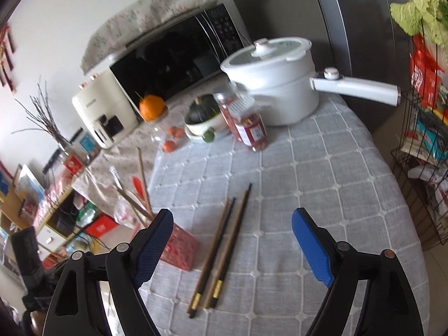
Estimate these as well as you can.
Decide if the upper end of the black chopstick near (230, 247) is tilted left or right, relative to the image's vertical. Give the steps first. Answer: Ends: upper (250, 182); lower (208, 309)
Result: right
